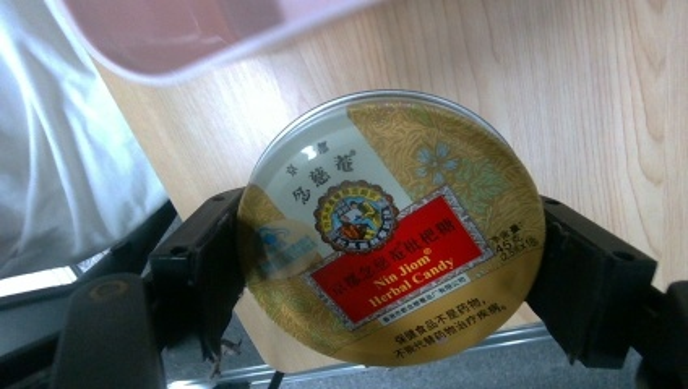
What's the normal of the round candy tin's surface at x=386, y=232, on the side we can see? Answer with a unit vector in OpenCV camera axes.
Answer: (-0.05, 0.35, -0.94)
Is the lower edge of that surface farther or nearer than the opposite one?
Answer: farther
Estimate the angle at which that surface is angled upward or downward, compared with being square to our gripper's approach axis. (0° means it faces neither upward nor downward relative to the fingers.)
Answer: down by 2 degrees
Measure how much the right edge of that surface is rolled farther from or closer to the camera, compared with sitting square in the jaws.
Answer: closer by 3 degrees
